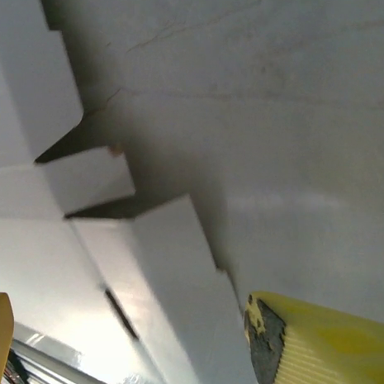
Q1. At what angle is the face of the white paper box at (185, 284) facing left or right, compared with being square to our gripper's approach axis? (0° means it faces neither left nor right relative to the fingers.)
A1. 19° right.

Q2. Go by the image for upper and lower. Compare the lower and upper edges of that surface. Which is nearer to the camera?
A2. Upper.

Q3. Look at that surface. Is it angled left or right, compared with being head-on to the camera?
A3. Right.

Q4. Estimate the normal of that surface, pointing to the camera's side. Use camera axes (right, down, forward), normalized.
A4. (0.50, 0.36, -0.79)

